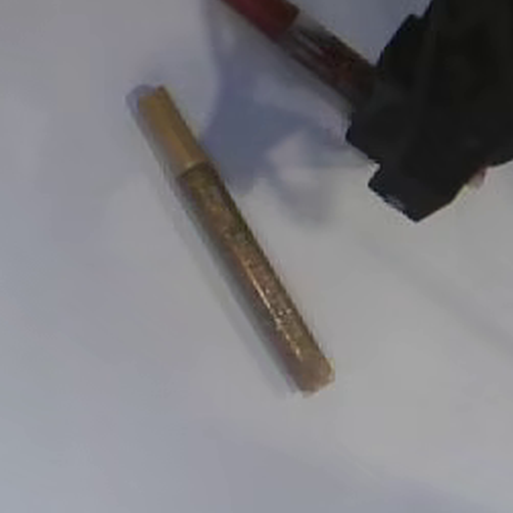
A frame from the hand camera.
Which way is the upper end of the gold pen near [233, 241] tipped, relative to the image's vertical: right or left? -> Left
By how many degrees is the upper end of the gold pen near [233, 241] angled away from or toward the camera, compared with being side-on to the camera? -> 4° toward
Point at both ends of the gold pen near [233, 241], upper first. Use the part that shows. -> [147, 92] and [320, 388]
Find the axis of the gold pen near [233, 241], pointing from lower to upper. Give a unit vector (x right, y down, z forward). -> (-0.50, -0.86, -0.09)
